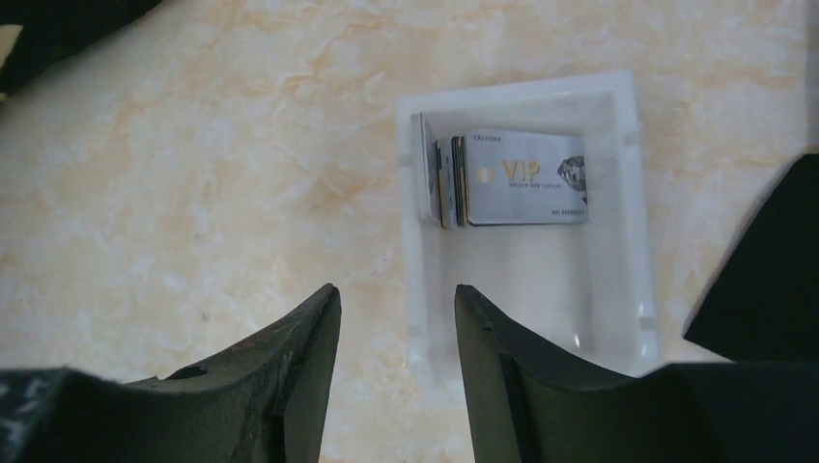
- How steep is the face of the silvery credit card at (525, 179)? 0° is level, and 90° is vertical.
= 31 degrees
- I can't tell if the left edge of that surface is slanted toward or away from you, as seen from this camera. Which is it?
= Toward
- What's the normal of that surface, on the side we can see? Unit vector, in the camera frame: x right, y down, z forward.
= (0.35, -0.06, -0.94)
